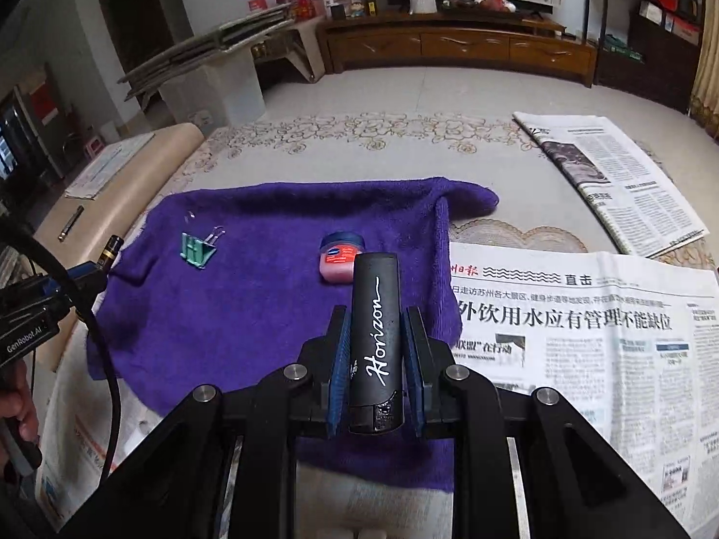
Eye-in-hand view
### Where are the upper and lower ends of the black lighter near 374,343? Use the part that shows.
371,252 and 377,433

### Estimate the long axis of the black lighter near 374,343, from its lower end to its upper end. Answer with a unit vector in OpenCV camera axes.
[-0.01, -0.90, 0.44]

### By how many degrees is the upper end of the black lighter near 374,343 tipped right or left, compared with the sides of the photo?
left by 2°

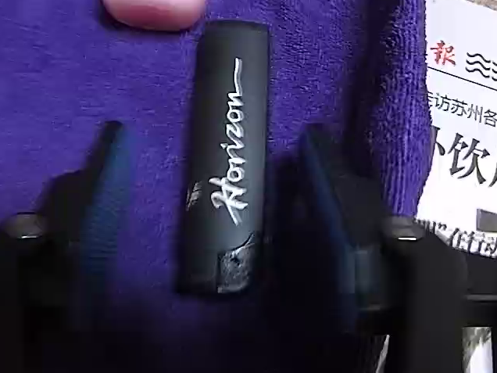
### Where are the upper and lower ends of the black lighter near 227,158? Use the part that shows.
237,21 and 216,295

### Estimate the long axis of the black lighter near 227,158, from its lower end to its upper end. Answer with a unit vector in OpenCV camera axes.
[0.06, -0.98, 0.20]

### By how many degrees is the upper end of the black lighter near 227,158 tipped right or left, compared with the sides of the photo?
right by 5°

